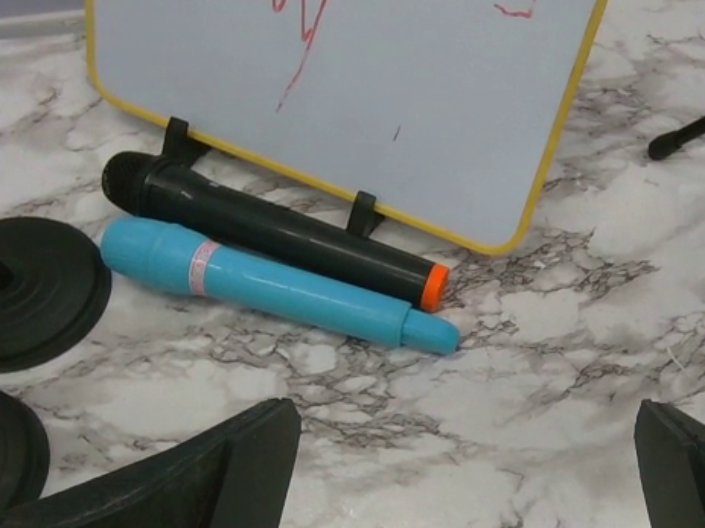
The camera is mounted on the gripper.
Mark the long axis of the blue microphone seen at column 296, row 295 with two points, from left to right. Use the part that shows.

column 102, row 238 and column 459, row 344

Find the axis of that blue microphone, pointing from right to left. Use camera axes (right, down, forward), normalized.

[-0.94, -0.28, 0.20]

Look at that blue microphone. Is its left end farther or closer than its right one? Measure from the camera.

Farther.

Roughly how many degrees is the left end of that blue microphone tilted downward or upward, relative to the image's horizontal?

17° up.

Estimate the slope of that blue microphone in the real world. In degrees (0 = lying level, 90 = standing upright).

4°.

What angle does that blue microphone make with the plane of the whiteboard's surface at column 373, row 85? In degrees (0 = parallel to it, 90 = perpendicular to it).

10°.

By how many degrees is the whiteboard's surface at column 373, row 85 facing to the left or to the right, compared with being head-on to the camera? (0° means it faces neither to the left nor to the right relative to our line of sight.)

26° left.

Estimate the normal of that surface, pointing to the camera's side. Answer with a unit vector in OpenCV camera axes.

[-0.46, 0.29, -0.84]

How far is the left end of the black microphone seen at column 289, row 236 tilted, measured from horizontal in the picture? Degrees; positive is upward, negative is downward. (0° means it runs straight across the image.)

20

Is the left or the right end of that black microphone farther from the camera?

Left.

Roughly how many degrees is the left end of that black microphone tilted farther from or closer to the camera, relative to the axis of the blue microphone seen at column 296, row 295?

2° farther.

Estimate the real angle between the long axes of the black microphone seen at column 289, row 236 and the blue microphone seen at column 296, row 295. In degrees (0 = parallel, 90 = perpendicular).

4°.

